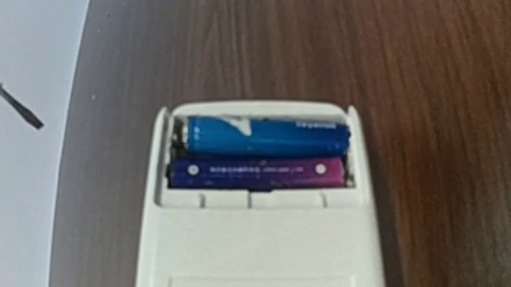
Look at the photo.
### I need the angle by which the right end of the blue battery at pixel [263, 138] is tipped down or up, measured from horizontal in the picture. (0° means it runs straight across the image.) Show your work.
Ends: right [348, 140]; left [178, 136]
Result: down by 1°

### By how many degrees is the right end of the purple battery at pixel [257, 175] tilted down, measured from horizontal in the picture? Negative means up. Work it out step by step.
Ends: right [345, 173]; left [169, 175]
Result: 0

